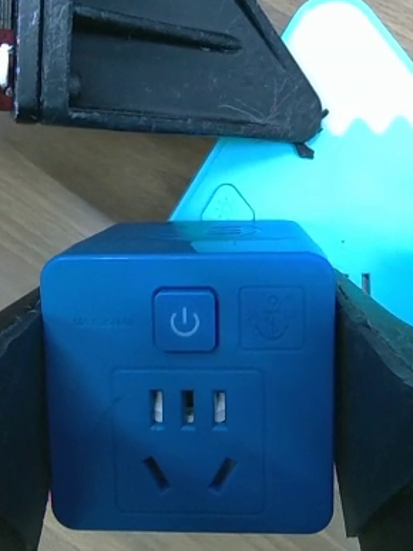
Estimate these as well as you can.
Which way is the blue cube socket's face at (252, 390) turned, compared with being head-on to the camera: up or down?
Down.
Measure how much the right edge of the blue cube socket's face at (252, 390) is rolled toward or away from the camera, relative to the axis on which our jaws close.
2 deg toward.
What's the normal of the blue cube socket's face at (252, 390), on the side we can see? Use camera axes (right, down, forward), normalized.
[-0.06, 0.09, -0.99]
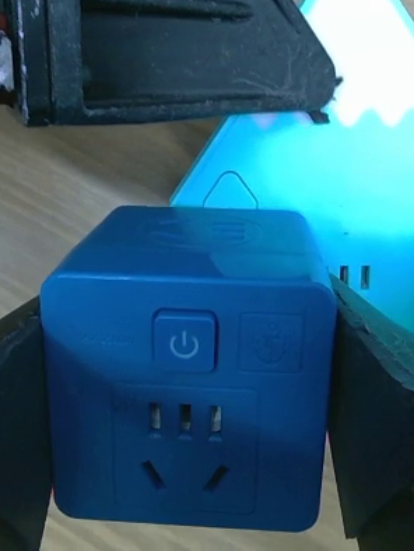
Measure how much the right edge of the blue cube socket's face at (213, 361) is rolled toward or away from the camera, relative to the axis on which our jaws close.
2 deg toward.
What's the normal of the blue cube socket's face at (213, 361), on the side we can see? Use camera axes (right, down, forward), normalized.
[-0.06, 0.28, -0.96]
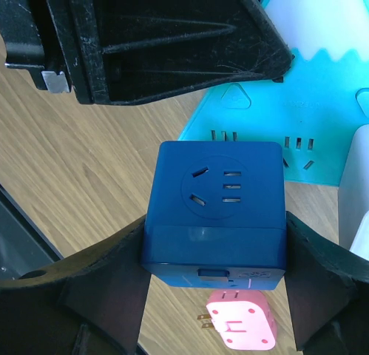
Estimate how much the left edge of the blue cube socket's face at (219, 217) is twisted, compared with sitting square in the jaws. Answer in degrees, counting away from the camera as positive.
1
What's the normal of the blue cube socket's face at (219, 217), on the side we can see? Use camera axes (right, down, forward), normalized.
[-0.15, -0.48, -0.86]
